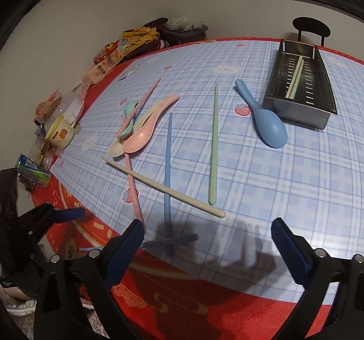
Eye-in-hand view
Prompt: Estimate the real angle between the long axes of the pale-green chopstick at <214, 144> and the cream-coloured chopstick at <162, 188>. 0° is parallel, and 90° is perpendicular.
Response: 67°

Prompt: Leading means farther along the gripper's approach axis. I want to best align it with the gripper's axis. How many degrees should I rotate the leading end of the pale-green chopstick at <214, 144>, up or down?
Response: Turn it down by 49°

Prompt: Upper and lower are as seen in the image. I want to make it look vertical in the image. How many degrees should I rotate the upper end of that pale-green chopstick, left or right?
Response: Turn it left by 2°

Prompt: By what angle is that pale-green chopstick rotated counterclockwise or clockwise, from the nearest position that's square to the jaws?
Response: Clockwise by 4°

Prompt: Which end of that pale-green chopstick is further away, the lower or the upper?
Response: The upper end

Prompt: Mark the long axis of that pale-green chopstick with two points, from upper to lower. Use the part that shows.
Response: <216, 84> and <212, 205>

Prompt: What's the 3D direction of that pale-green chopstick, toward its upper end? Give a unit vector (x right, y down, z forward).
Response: (0.12, -0.88, 0.45)

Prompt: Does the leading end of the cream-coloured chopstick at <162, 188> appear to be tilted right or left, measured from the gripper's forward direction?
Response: Left

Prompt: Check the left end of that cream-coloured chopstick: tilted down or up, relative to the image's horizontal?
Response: Up

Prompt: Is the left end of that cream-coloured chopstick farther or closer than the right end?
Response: Farther

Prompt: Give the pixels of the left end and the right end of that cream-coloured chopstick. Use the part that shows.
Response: <101, 157> and <225, 215>

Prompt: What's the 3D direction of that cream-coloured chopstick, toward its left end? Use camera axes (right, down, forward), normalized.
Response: (-0.81, -0.29, 0.51)

